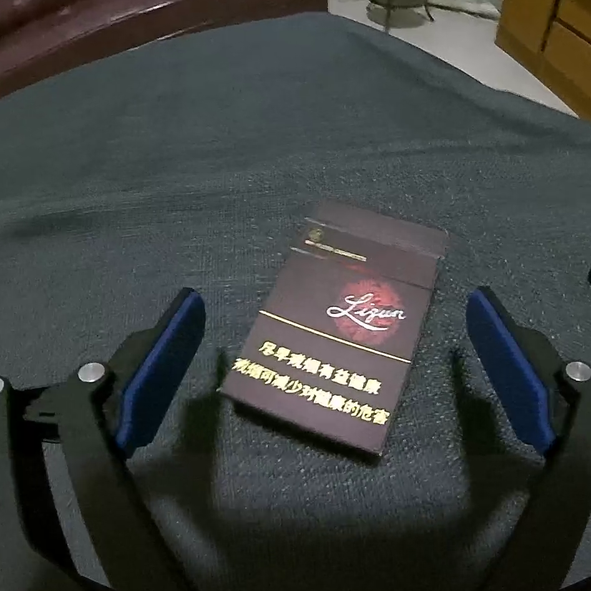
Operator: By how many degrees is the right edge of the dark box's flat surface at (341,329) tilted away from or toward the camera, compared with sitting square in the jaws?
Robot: Toward by 1 degree
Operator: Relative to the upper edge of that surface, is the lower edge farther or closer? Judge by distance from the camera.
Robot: Closer
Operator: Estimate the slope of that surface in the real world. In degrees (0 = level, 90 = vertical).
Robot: 1 degree
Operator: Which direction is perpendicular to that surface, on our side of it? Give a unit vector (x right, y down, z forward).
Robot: x=-0.09, y=-0.46, z=-0.89
